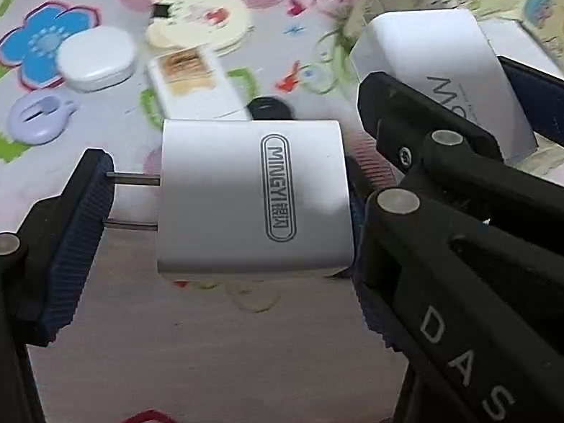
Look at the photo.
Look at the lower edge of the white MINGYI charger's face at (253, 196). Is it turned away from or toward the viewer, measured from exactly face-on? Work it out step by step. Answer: Normal (right, down, forward): x=0.16, y=-0.22, z=-0.96
Result: Toward
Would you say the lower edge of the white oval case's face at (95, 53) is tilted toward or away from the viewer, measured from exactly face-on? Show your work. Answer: Normal (right, down, forward): x=0.17, y=-0.39, z=-0.90
Result: Toward
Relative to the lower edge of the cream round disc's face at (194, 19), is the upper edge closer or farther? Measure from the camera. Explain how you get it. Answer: Normal (right, down, forward): x=0.14, y=-0.39, z=-0.91
Result: Farther
